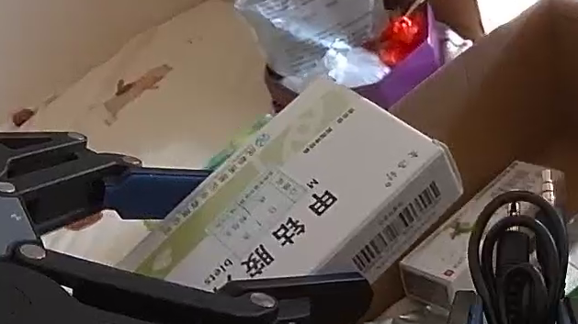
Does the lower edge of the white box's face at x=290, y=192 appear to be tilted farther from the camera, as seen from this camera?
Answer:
no
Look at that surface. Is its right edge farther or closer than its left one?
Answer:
closer
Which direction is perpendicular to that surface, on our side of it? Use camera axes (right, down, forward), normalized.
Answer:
(-0.43, -0.61, -0.66)
